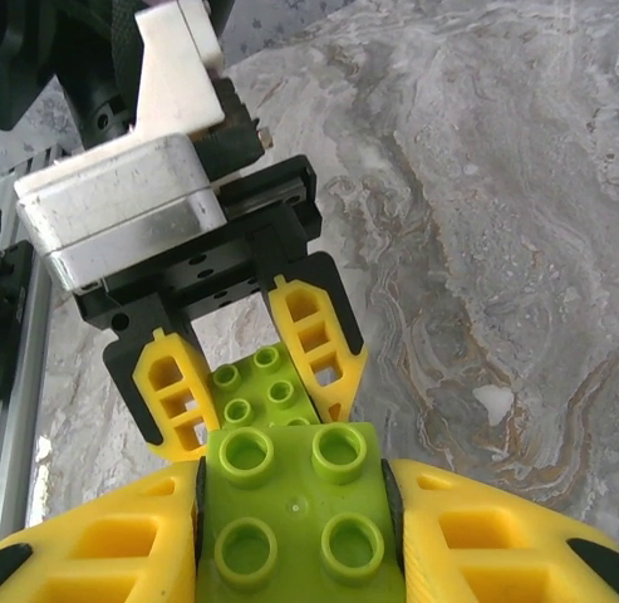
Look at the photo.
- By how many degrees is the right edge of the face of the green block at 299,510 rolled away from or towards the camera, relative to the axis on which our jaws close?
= towards the camera by 3°
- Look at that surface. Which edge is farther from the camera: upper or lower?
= the upper edge
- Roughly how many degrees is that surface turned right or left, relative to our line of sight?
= left by 3°
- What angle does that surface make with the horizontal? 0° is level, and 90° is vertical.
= 18°
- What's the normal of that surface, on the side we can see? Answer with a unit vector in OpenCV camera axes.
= x=-0.04, y=-0.69, z=-0.72
